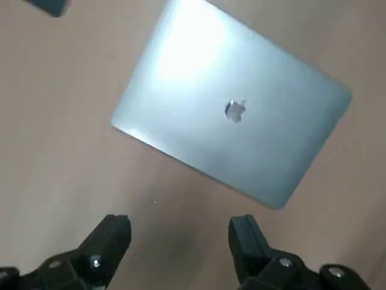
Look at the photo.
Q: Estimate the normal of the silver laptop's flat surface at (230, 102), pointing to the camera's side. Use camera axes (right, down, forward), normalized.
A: x=0.03, y=0.20, z=-0.98
